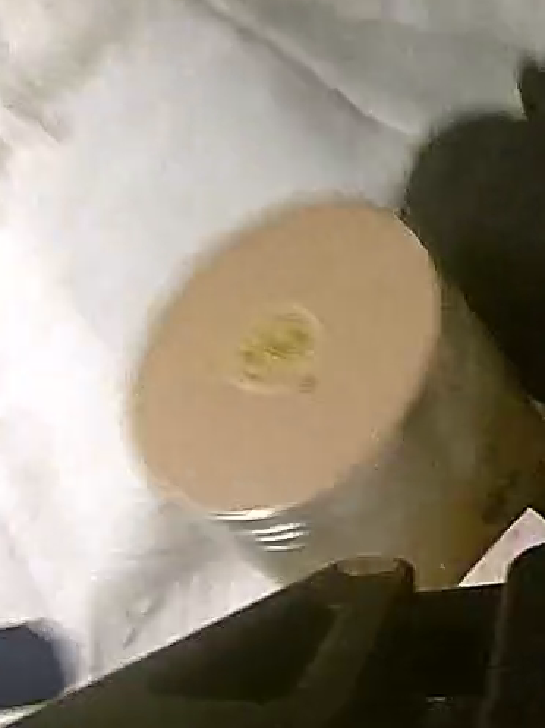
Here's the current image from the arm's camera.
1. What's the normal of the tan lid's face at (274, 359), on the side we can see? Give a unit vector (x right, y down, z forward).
(-0.51, -0.46, -0.73)
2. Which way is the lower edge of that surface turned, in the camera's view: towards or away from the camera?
Towards.
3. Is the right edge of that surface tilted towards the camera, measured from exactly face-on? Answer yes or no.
Yes.
